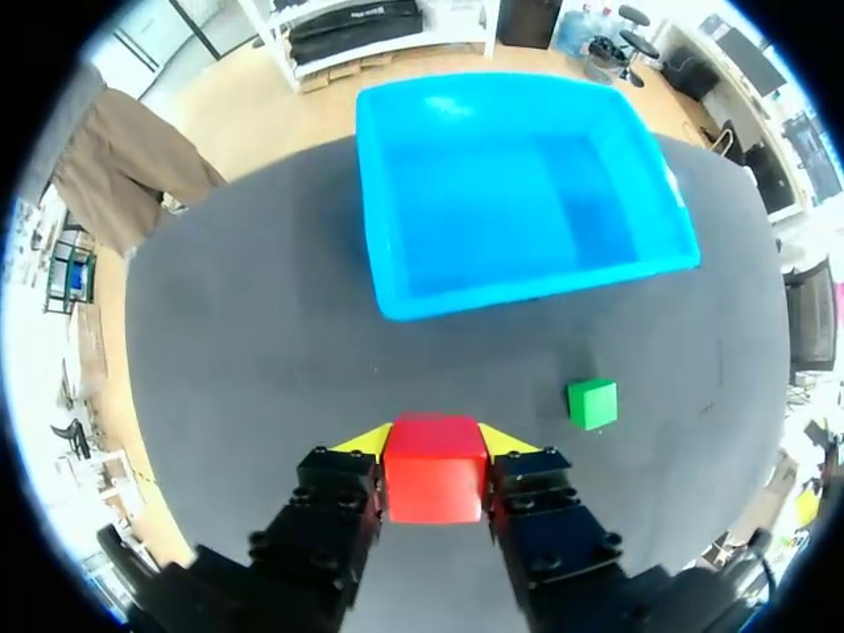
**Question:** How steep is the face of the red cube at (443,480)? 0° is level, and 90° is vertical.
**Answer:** 1 deg

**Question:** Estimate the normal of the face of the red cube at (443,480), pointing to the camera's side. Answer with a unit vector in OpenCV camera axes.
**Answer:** x=-0.09, y=-0.06, z=-0.99

